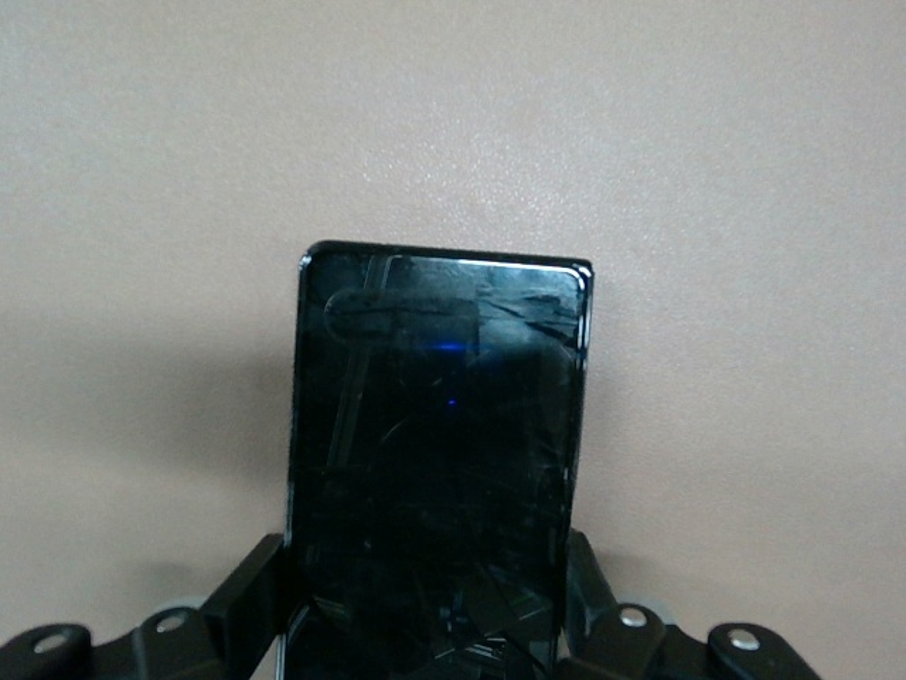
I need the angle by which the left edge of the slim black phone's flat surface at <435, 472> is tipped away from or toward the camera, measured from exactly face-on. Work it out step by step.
Normal (right, down, forward): x=-0.03, y=0.04, z=-1.00
Result: away from the camera by 4 degrees
